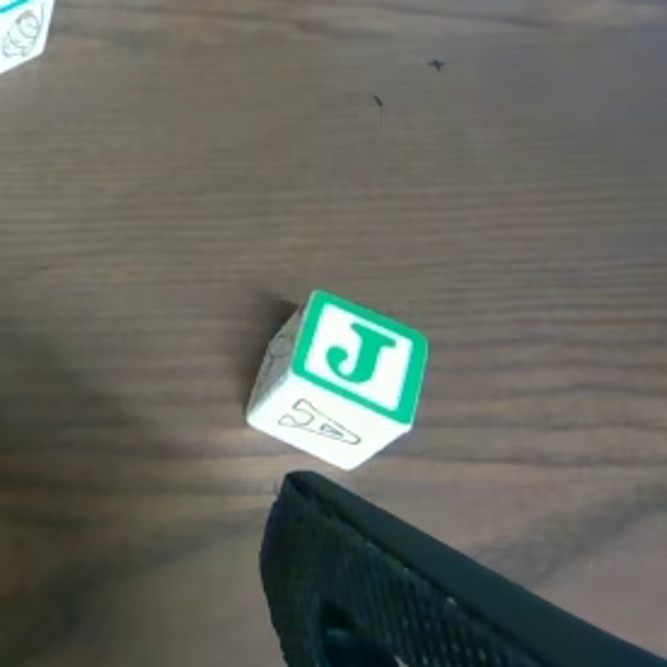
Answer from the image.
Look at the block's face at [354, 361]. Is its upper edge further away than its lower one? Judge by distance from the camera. yes
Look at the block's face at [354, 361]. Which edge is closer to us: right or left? the left edge
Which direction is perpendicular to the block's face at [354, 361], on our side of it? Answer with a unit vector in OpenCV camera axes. x=0.42, y=-0.48, z=-0.77
